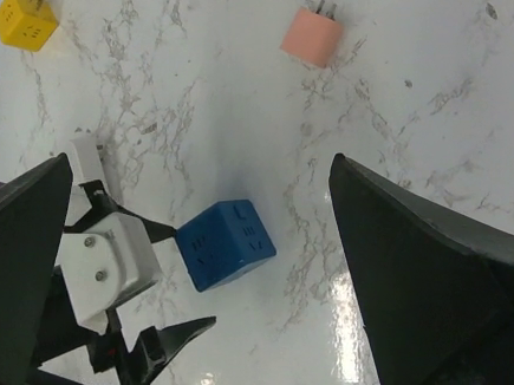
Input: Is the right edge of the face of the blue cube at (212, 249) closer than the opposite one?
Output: yes
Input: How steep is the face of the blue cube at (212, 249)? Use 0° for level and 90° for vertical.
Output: 1 degree
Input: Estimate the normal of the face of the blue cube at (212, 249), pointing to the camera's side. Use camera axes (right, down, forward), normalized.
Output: (-0.48, 0.01, -0.88)
